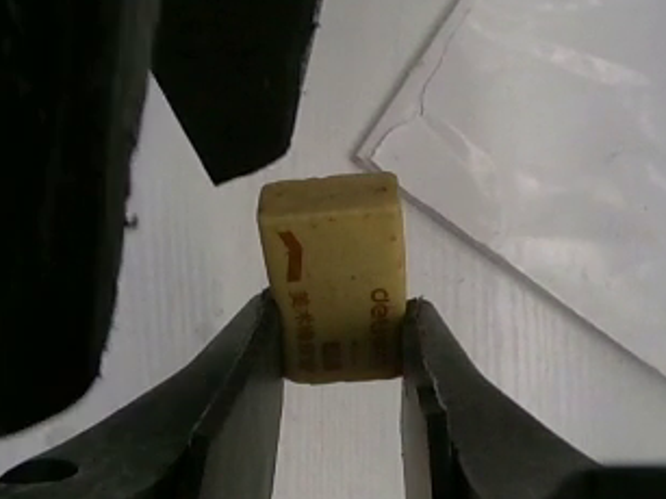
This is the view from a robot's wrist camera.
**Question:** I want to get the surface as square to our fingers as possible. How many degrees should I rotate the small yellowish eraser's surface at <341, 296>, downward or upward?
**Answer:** Turn it downward by 20 degrees.

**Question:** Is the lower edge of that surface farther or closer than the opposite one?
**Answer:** Farther.

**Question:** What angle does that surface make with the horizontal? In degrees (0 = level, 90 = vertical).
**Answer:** 34 degrees.

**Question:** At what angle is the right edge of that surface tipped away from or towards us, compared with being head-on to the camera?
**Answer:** Towards us by 1 degree.

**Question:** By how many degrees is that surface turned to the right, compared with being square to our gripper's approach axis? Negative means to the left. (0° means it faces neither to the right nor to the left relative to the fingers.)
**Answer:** 2

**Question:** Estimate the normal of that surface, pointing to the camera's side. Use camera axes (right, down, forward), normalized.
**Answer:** (-0.02, 0.54, -0.84)

